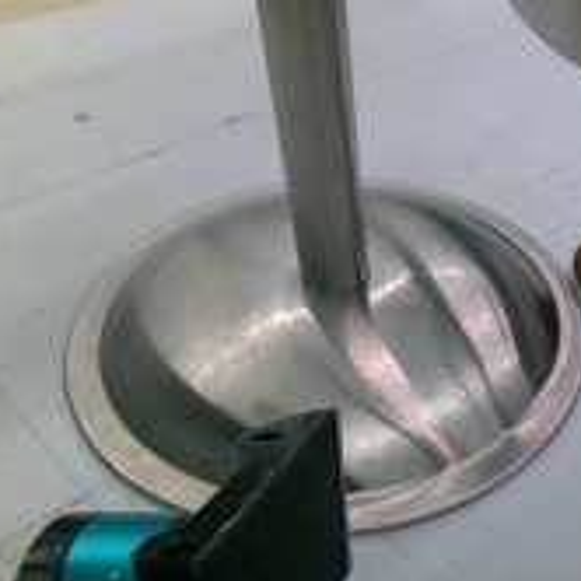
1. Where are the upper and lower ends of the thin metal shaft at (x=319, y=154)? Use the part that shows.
(x=298, y=1) and (x=338, y=290)
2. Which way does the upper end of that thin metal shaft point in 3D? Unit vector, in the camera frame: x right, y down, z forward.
[-0.13, -0.78, -0.62]
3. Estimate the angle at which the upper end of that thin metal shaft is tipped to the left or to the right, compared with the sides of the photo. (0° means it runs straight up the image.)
Left by 8 deg
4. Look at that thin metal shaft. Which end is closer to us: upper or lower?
Upper
